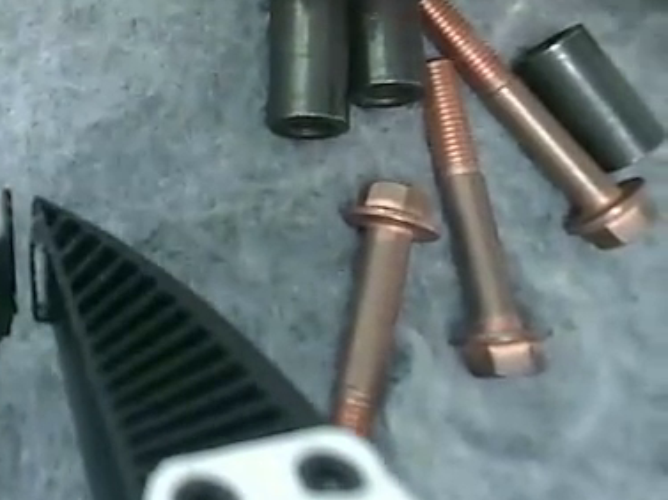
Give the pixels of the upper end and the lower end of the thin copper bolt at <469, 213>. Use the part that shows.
<430, 61> and <511, 376>
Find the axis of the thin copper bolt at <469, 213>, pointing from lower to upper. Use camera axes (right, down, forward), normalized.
(-0.17, -0.98, 0.14)
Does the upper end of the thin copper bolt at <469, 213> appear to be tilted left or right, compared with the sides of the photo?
Left.
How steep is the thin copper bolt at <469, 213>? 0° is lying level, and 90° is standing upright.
3°.
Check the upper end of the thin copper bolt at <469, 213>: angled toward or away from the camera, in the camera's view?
Away.
